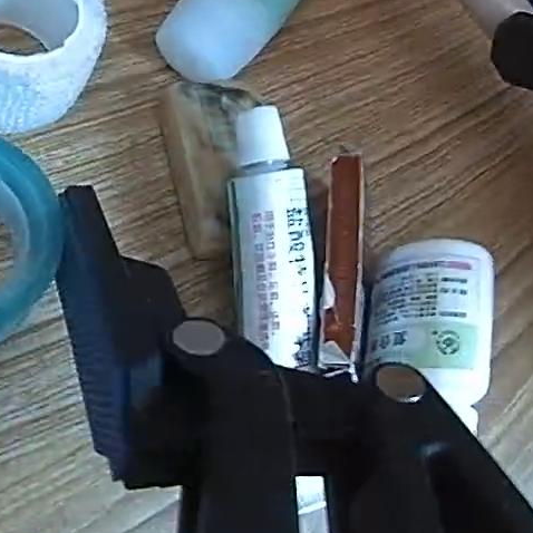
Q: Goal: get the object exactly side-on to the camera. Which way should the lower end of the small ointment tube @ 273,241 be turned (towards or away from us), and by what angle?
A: turn it away from us by 3 deg
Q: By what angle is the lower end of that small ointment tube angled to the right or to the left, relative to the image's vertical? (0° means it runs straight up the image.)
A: to the right by 7 deg
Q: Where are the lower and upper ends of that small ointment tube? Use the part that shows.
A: 284,375 and 253,107
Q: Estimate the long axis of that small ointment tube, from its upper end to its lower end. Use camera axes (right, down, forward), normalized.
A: (0.14, 0.99, -0.02)
